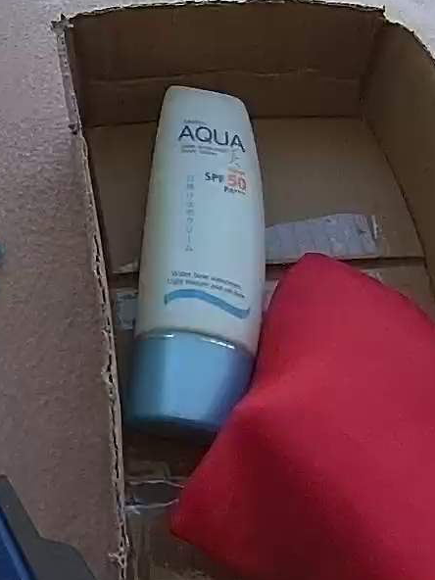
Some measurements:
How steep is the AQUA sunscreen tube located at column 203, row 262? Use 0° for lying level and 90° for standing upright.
3°
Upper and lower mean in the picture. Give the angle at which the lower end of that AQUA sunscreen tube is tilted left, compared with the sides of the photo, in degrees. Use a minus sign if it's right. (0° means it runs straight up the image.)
2
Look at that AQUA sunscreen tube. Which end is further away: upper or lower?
upper
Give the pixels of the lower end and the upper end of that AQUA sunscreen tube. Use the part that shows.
column 186, row 436 and column 199, row 87
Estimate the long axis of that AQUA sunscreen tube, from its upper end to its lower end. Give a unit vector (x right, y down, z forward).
(-0.05, 0.89, -0.45)
